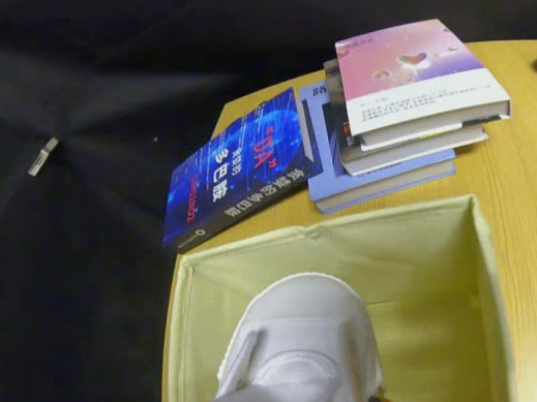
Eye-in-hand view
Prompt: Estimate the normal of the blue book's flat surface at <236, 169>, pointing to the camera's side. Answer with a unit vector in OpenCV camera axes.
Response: x=-0.64, y=-0.42, z=-0.65

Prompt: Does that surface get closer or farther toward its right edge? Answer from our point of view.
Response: closer

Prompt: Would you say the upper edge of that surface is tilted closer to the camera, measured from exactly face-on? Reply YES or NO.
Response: NO

